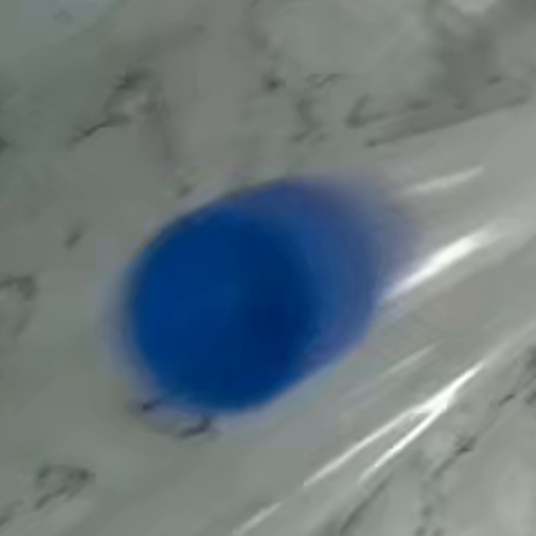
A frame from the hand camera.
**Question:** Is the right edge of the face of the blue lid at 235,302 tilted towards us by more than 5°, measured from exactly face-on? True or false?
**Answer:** True.

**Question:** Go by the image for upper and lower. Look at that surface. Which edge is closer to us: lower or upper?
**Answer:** Upper.

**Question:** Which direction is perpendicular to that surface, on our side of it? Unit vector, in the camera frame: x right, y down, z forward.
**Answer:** (-0.38, 0.19, -0.91)

